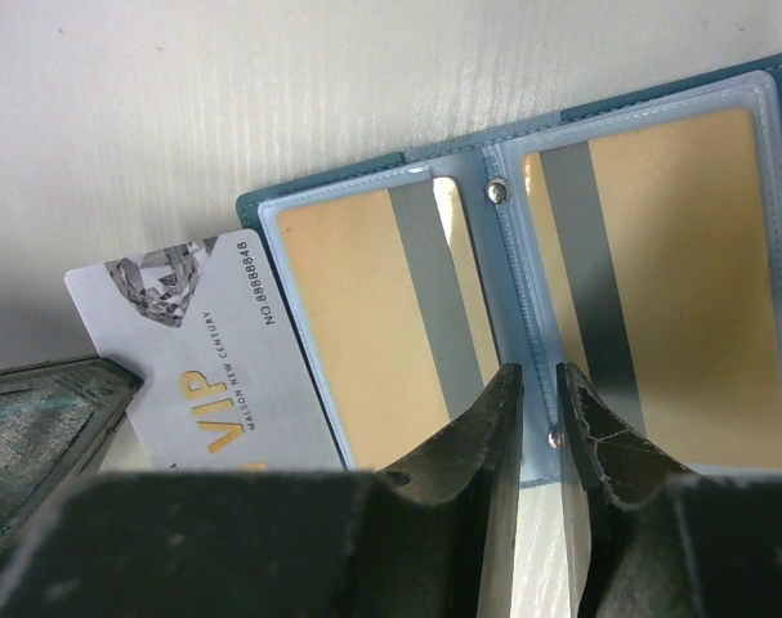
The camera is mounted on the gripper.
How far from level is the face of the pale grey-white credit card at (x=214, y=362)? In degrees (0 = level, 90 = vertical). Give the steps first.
Normal (right, down, forward): [-0.19, 0.21, -0.96]
Up: [-0.47, 0.30, -0.83]
Result: 18°
